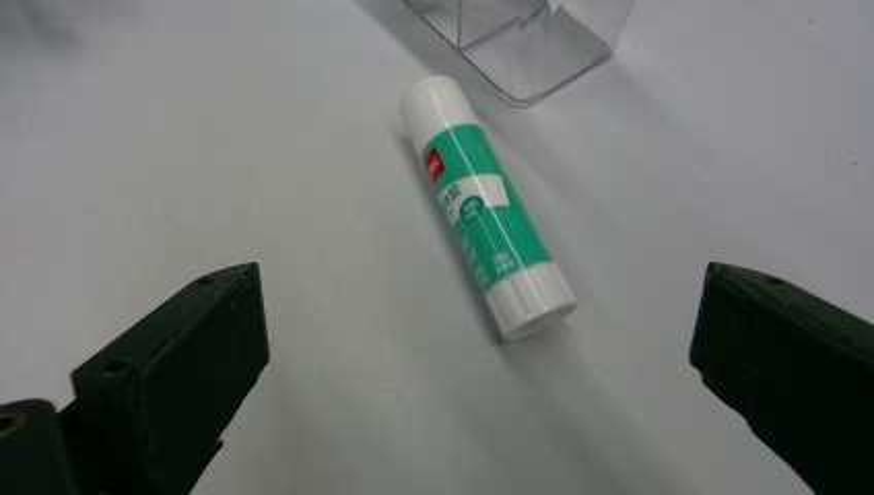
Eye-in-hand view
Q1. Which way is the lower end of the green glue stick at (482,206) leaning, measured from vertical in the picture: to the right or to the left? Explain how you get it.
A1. Ends: lower (544,328); upper (417,82)
Result: right

